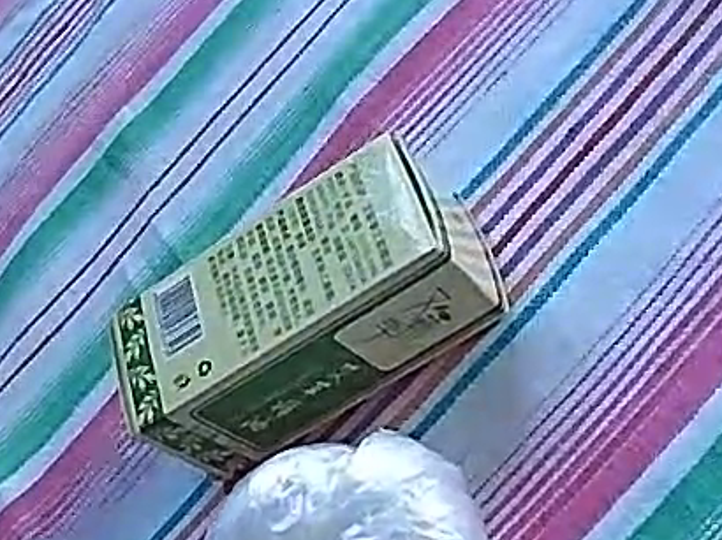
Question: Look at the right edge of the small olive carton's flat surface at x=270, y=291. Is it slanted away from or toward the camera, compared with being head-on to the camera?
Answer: toward

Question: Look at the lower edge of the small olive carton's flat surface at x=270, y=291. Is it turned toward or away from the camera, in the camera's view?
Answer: toward

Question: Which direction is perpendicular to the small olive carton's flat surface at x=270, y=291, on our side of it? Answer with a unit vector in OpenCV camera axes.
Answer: x=-0.51, y=-0.40, z=-0.76

